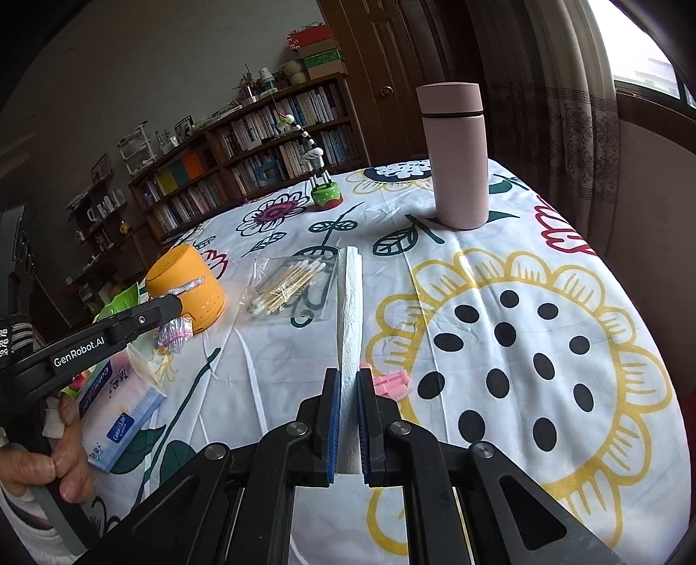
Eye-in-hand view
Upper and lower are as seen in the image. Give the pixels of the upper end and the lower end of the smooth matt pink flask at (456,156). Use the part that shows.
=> (442,82) and (463,231)
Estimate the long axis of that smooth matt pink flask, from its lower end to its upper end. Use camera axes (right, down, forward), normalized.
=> (-0.29, -0.74, -0.61)
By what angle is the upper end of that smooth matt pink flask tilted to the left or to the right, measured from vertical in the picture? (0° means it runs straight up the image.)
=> 8° to the left
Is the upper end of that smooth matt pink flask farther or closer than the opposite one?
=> Closer
